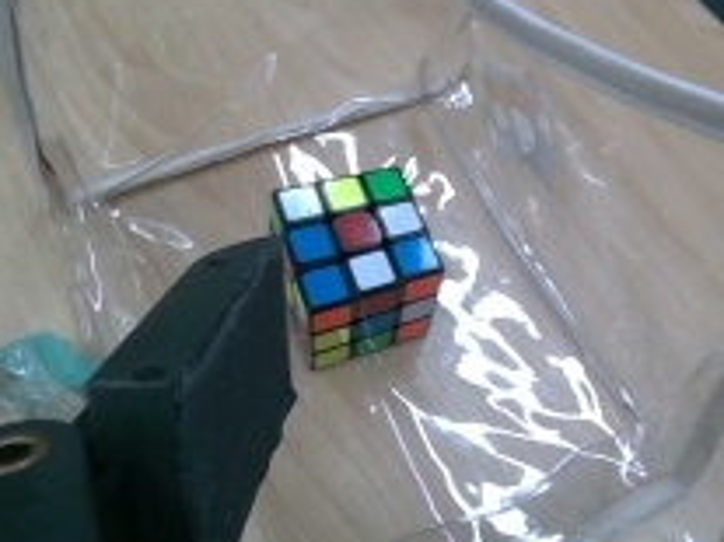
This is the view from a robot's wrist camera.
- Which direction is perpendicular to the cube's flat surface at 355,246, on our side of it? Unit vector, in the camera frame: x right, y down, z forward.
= (0.05, -0.49, -0.87)
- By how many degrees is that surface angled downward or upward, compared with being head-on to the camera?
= Up by 31°
